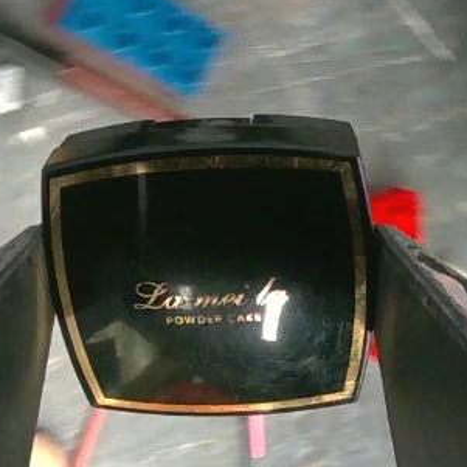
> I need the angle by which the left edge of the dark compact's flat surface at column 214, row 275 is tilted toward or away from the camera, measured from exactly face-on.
Away from the camera by 2°
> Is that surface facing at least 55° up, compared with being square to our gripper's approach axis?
No
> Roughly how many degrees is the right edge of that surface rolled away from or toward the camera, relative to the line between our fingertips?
Toward the camera by 1°
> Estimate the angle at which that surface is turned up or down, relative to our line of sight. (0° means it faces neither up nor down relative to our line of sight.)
Down by 26°
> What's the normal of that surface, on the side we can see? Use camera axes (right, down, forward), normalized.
(0.00, 0.38, -0.93)
